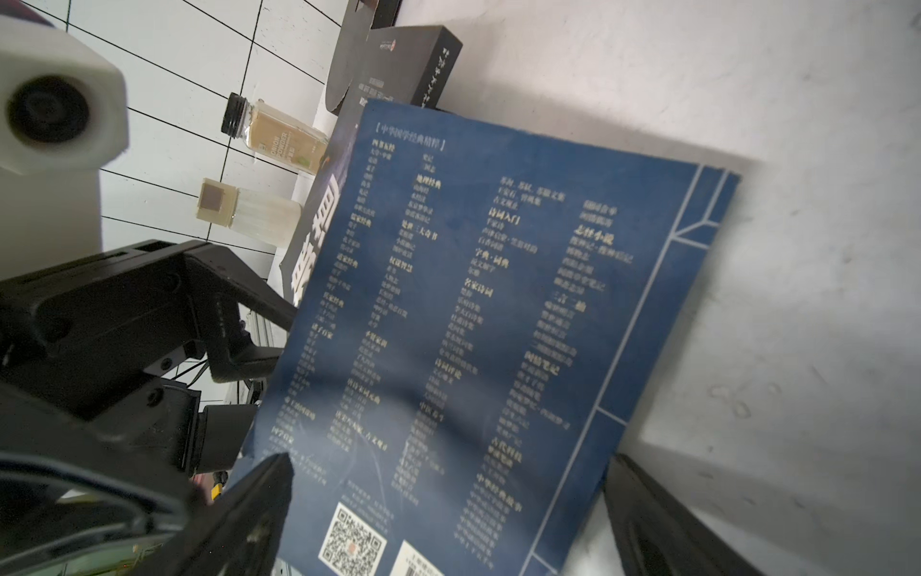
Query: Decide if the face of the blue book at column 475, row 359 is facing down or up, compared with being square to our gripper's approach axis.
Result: Up
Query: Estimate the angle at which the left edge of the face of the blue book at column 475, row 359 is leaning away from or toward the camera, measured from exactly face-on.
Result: 19 degrees away
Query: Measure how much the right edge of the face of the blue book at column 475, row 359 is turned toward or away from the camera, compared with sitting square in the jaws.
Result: 24 degrees toward
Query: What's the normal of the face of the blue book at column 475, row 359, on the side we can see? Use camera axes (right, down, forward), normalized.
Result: (-0.37, -0.08, -0.93)
